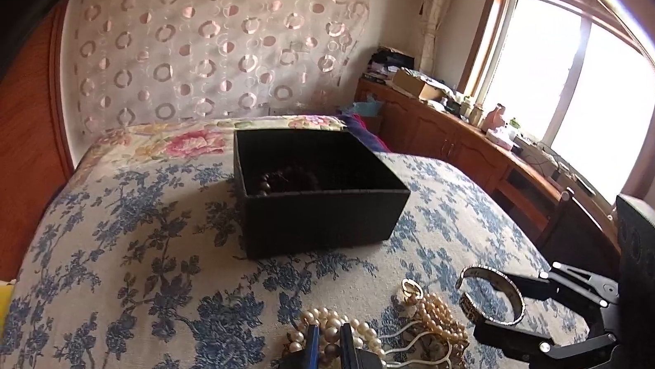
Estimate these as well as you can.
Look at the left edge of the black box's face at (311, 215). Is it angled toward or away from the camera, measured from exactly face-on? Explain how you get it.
Normal (right, down, forward): [0.34, 0.54, -0.77]
Result: Toward the camera
